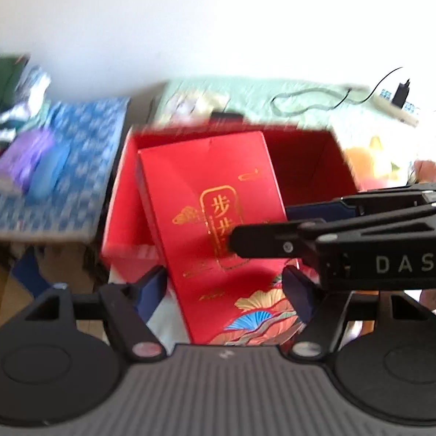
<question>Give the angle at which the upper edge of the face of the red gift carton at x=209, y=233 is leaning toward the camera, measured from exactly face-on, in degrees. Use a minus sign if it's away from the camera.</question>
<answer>-4</answer>
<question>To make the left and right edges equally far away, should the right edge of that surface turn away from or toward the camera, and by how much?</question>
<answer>Turn it 13° toward the camera.</answer>
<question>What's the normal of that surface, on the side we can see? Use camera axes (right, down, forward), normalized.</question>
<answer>[0.25, -0.13, -0.96]</answer>
